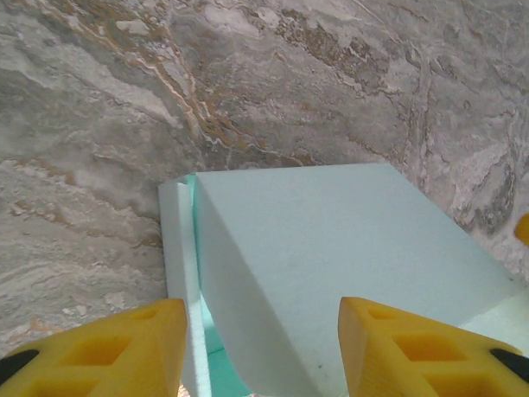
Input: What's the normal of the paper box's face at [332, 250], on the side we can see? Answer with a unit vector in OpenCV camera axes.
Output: x=0.32, y=-0.71, z=-0.62
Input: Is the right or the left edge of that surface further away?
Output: the right edge
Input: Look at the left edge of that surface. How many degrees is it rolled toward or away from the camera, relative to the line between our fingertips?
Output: toward the camera by 19°
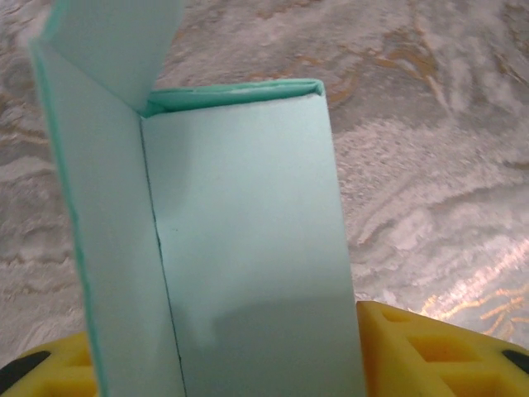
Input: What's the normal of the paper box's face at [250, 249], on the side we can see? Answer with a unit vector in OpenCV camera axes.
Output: x=0.02, y=0.08, z=-1.00
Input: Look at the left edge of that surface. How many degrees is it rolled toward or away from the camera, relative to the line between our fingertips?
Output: toward the camera by 3°
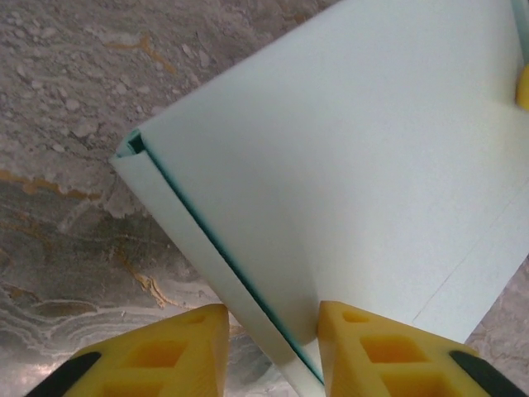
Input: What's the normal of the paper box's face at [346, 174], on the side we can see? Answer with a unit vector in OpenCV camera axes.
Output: x=0.44, y=0.08, z=-0.90
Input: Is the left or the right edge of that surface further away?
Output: the right edge
